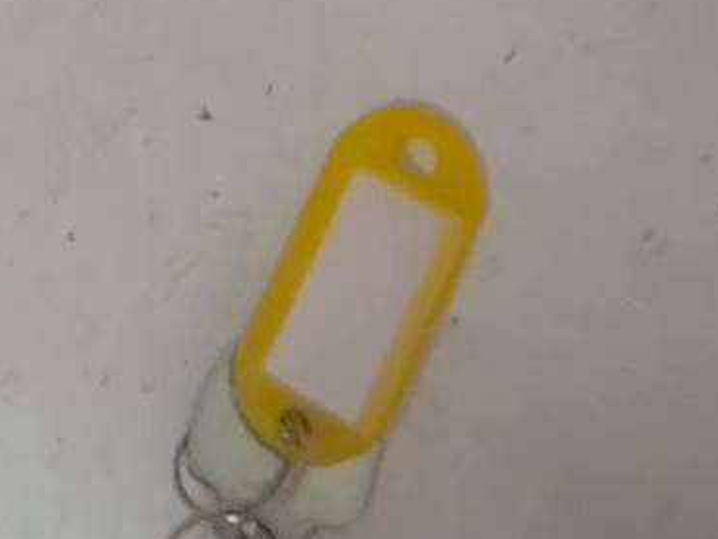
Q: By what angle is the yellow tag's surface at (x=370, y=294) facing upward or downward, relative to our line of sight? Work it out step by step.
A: Normal (right, down, forward): [0.14, -0.17, -0.98]
Result: Up by 9 degrees.
